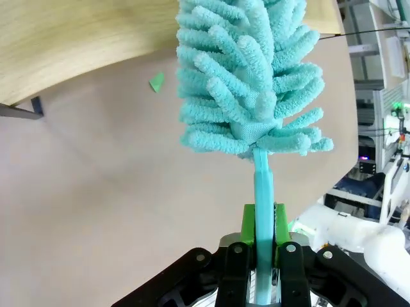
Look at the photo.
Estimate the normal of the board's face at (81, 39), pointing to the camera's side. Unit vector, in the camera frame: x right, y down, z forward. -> x=0.51, y=0.13, z=-0.85
